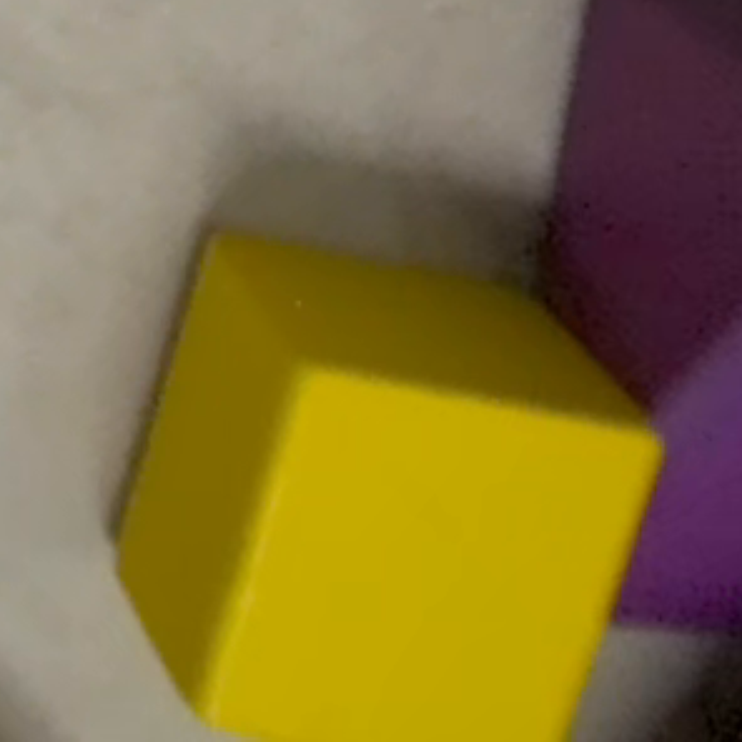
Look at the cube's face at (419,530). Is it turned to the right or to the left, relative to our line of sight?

to the right

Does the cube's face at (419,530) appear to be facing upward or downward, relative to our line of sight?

downward

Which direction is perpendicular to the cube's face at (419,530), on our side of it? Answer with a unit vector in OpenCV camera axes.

(0.49, 0.57, -0.66)

